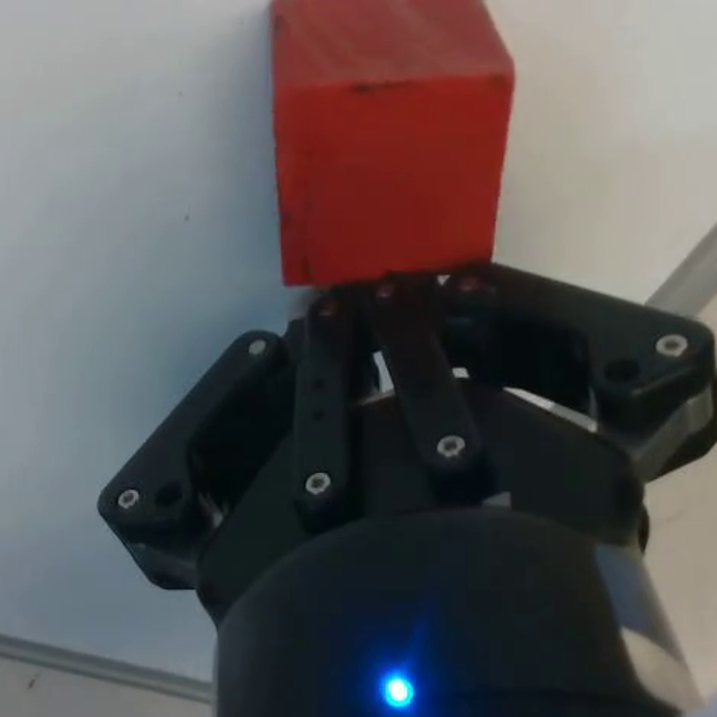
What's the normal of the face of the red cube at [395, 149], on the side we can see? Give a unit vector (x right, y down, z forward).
(0.09, 0.64, -0.77)

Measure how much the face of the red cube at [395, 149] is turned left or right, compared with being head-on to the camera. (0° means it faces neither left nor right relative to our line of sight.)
right by 8°

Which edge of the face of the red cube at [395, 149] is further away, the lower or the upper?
lower

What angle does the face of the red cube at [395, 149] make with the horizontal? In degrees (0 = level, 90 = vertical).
1°

